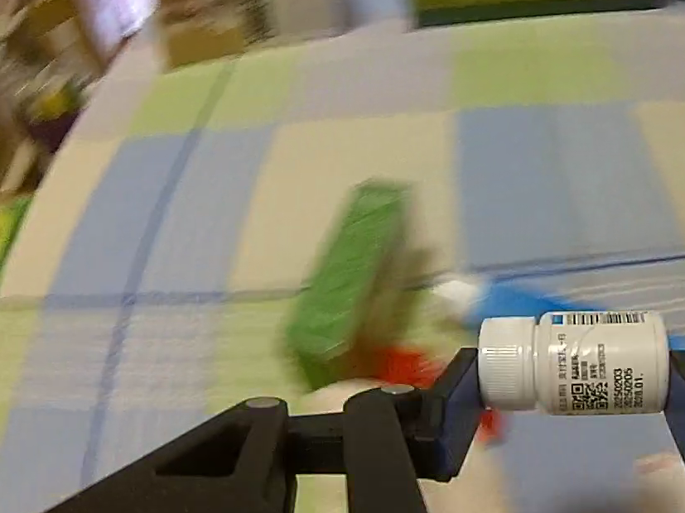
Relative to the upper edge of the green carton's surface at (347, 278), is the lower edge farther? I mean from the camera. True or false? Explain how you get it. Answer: Normal (right, down, forward): x=-0.13, y=-0.66, z=-0.74
Result: false
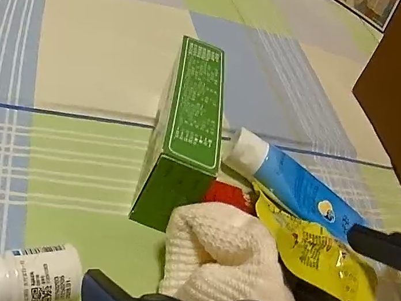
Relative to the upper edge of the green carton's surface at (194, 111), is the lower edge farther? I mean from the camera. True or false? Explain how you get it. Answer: Normal (right, down, forward): x=0.42, y=-0.63, z=-0.65
Result: false
